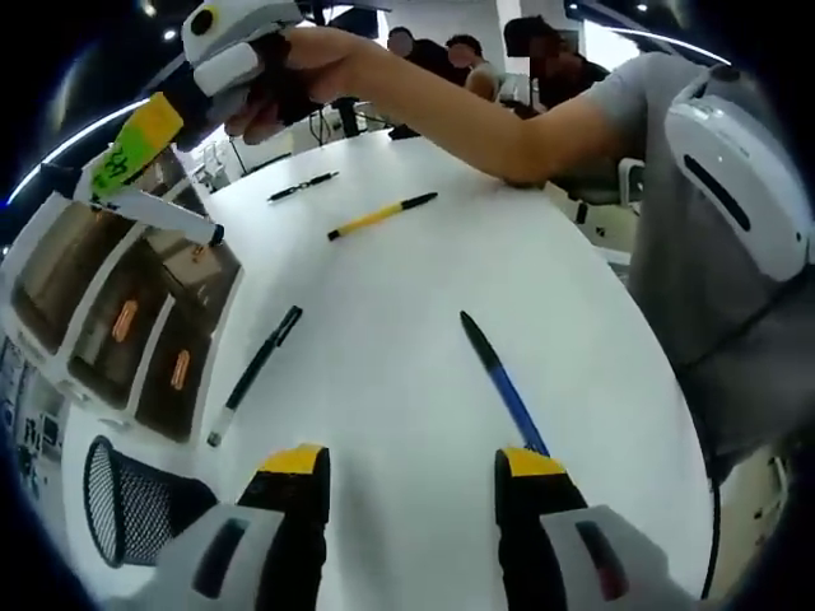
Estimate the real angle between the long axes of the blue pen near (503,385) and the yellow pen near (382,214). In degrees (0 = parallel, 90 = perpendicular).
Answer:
83°
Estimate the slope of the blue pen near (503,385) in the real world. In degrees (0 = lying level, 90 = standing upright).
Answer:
1°
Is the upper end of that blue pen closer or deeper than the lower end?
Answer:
Deeper
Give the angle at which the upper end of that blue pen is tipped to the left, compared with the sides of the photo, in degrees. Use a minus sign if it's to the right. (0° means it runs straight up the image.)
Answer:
29
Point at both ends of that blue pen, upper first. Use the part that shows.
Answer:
(461,311) and (542,459)
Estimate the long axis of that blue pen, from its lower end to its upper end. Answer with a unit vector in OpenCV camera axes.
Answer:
x=-0.32, y=-0.70, z=0.64
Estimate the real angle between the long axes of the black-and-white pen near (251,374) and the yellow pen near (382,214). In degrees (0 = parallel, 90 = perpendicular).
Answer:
38°
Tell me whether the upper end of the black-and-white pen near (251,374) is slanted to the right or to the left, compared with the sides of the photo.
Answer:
Right
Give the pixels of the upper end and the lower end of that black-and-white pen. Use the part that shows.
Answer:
(298,307) and (209,444)
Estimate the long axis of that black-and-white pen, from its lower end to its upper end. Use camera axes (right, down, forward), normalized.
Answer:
x=0.44, y=-0.74, z=0.51
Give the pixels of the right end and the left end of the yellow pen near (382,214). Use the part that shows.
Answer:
(437,194) and (328,238)
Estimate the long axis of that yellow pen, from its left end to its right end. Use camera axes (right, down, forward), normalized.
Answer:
x=0.89, y=-0.43, z=0.15
